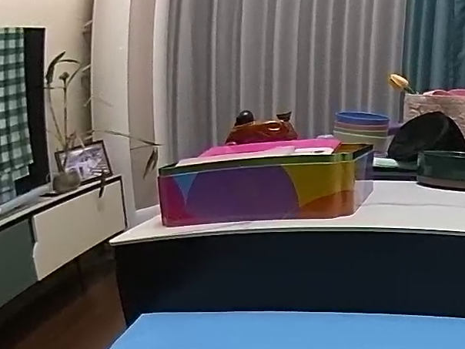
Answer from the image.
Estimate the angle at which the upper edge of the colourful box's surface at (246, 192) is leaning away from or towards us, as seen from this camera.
Towards us by 10 degrees.
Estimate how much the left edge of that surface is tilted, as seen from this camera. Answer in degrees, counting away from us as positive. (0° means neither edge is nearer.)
21
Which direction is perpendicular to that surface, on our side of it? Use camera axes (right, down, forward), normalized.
x=-0.38, y=0.12, z=-0.92
